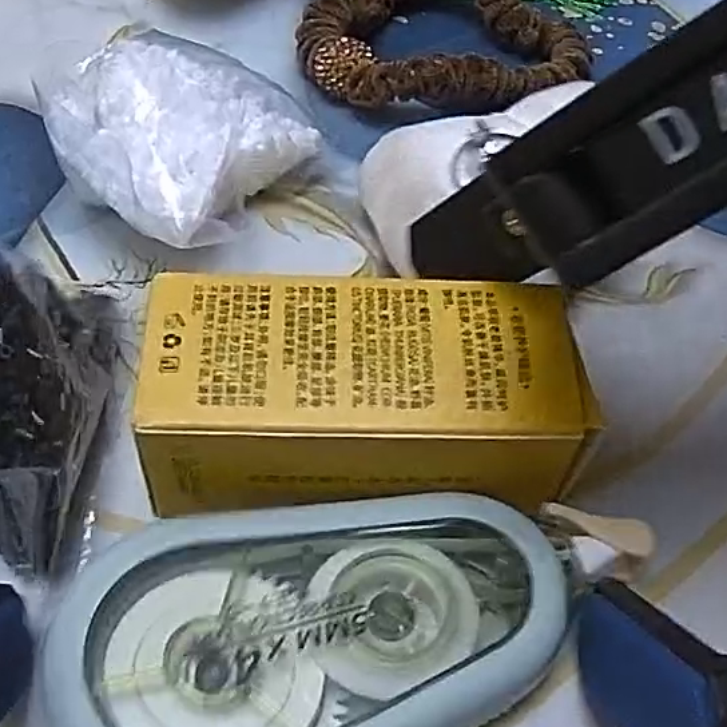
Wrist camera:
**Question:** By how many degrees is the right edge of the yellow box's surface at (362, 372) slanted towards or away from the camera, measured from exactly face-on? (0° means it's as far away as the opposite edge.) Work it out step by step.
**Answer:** Normal (right, down, forward): [0.06, -0.60, -0.80]
Result: 5 deg away

